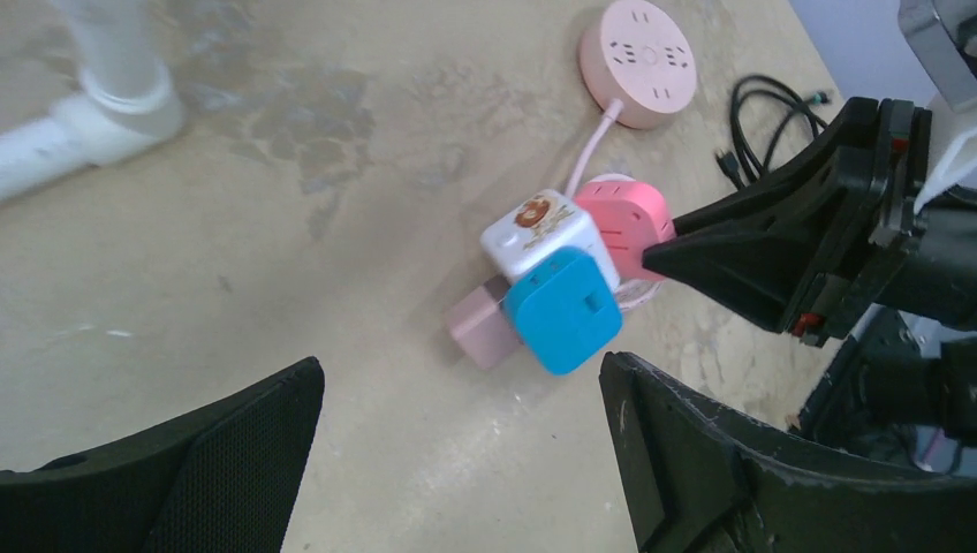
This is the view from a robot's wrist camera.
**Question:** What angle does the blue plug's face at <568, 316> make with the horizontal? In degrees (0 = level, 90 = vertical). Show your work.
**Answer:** Normal (right, down, forward): [0.34, 0.37, -0.87]
Up: [0.41, -0.15, -0.90]
Result: 30°

